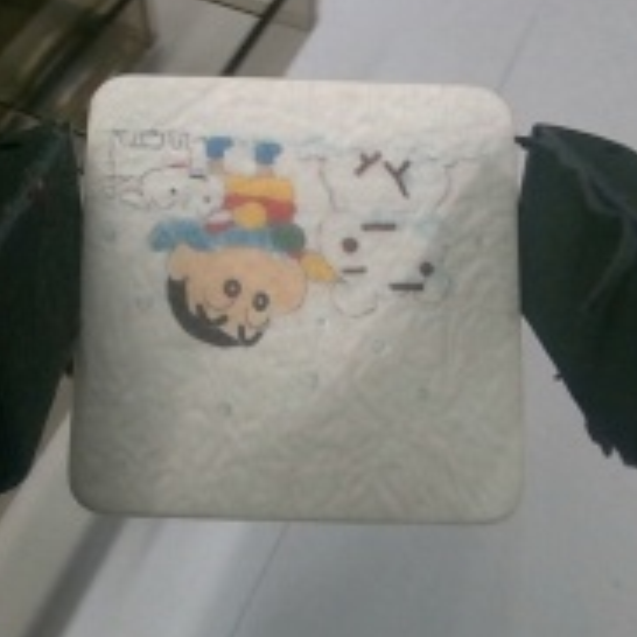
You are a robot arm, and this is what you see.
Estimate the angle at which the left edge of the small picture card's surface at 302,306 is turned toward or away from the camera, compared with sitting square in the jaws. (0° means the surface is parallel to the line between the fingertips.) Away from the camera by 2°
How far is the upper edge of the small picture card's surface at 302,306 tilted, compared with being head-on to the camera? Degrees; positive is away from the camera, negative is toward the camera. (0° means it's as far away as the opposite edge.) 2
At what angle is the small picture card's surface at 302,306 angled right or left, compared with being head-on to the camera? Right by 2°
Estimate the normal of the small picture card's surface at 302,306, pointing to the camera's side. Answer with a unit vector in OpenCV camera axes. x=0.06, y=-0.02, z=-1.00
